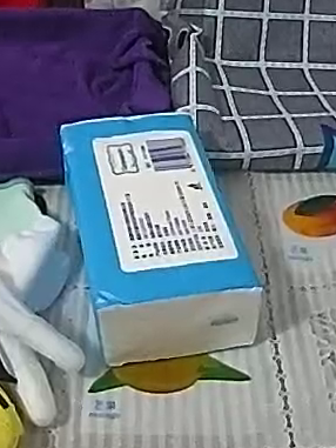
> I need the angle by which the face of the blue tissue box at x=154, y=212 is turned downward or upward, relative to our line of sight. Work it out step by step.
Normal (right, down, forward): x=0.04, y=-0.71, z=-0.71
Result: 46° upward
